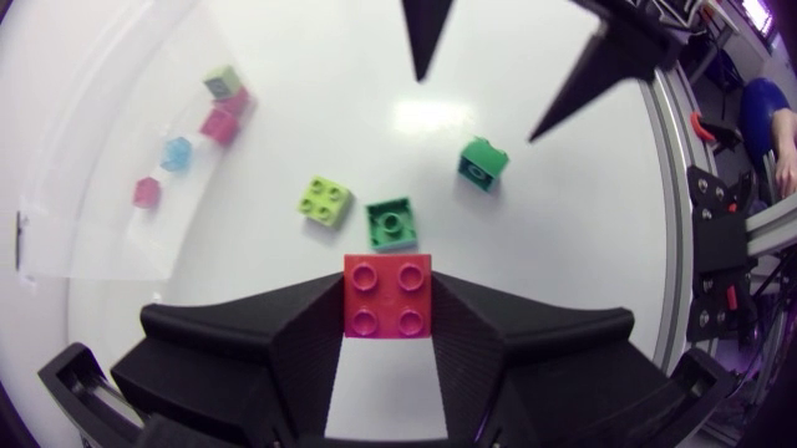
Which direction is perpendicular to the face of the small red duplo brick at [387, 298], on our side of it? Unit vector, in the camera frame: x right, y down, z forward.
[0.02, -0.11, -0.99]
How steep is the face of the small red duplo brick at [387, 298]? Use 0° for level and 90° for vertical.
10°
